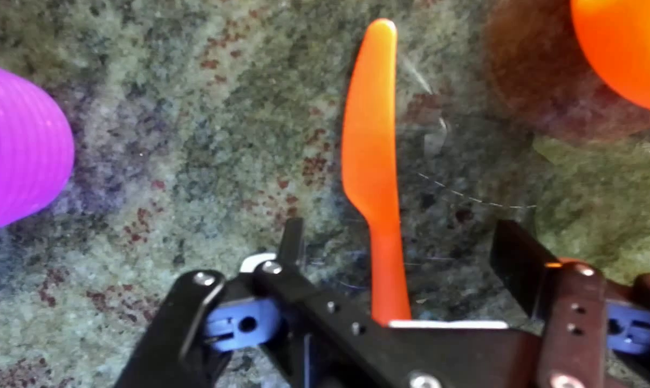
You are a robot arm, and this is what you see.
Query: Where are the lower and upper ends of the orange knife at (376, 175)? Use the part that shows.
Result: (387, 325) and (365, 20)
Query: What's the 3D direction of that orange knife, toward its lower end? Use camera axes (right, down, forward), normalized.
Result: x=0.08, y=0.99, z=0.09
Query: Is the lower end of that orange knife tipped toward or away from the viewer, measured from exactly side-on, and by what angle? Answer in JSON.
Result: {"direction": "away", "degrees": 4}
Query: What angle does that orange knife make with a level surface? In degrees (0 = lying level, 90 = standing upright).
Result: 1 degree
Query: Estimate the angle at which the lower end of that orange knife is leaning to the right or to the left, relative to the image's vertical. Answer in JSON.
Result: {"direction": "right", "degrees": 4}
